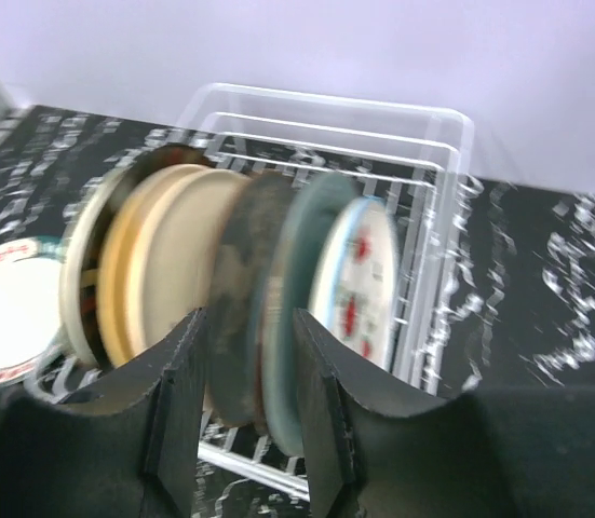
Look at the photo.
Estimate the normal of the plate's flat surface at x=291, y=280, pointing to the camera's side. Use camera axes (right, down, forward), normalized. [0.91, 0.05, -0.41]
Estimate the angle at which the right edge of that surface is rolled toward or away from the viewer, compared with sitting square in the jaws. 60 deg away
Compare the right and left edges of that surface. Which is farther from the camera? right
